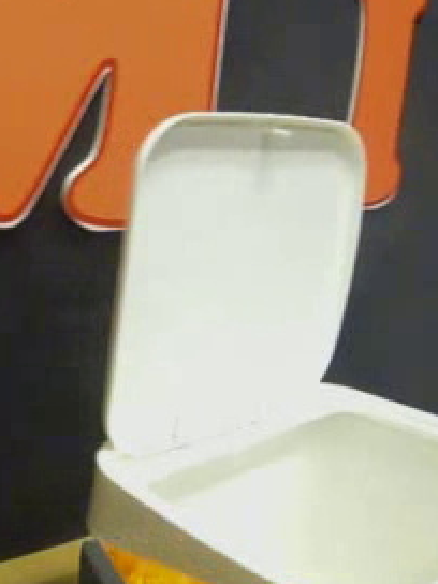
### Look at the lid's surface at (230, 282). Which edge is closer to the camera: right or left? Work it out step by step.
Normal (right, down, forward): (0.72, 0.29, -0.63)
Result: left

